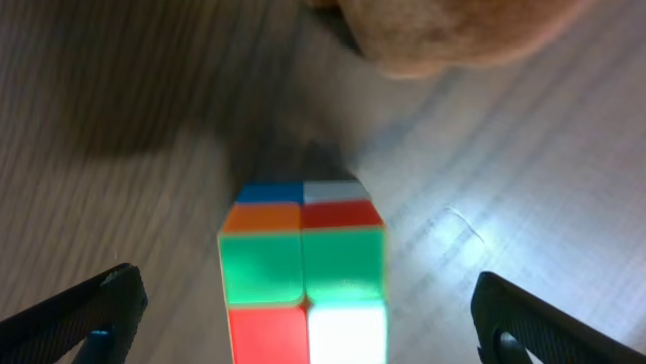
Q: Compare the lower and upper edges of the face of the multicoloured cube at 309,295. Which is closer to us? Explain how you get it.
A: Normal (right, down, forward): (0.03, 0.25, -0.97)
Result: The upper edge.
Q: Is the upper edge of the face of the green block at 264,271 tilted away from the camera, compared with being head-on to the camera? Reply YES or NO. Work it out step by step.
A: Normal (right, down, forward): (0.05, 0.24, -0.97)
Result: NO
